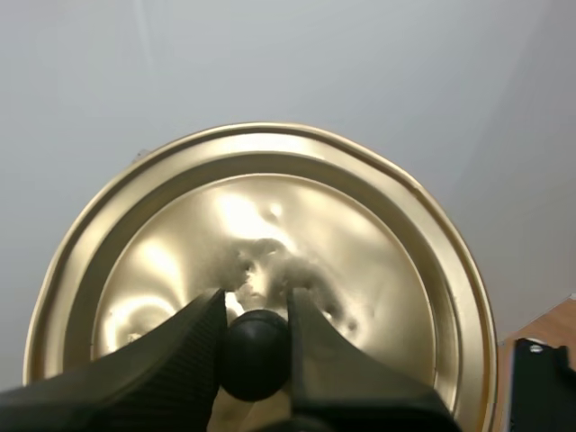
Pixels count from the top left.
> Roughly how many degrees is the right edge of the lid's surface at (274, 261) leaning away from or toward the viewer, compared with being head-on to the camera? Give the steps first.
Normal (right, down, forward): (0.04, -0.19, -0.98)
Result: 0 degrees
